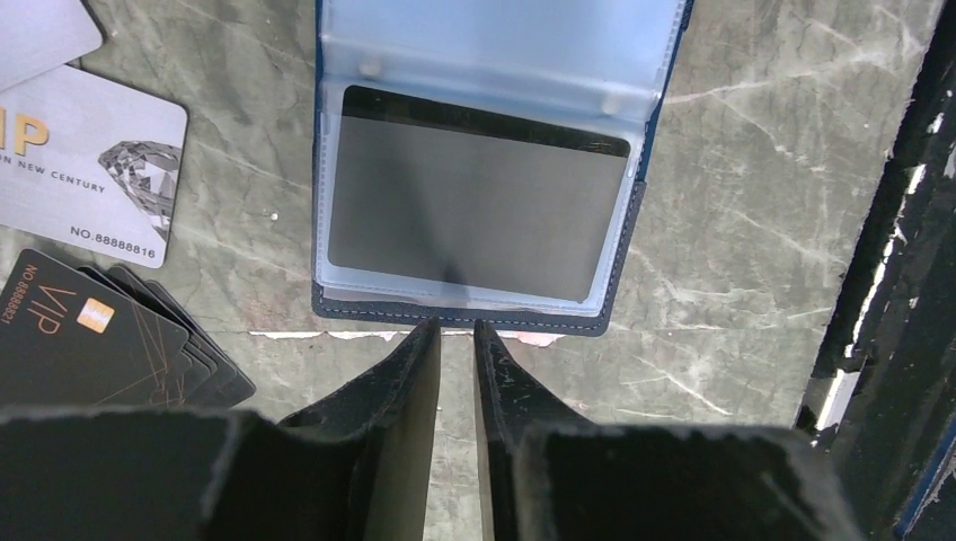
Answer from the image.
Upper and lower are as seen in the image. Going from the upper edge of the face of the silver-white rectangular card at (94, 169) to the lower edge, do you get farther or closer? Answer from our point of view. Farther
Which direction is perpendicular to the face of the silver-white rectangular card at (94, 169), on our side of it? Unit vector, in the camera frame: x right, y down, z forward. [0.07, 0.38, -0.92]
